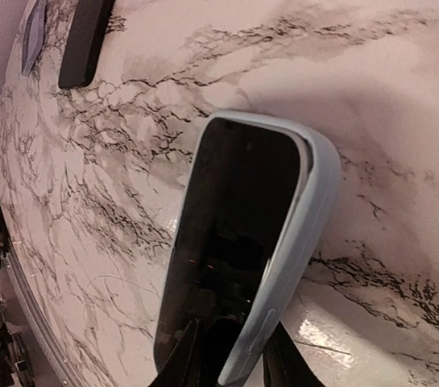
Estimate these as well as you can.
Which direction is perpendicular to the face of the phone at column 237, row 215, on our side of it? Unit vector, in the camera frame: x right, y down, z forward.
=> x=-0.68, y=-0.04, z=-0.73
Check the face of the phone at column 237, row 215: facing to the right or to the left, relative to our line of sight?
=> Left.
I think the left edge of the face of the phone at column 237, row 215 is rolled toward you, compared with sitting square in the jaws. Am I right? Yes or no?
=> No.
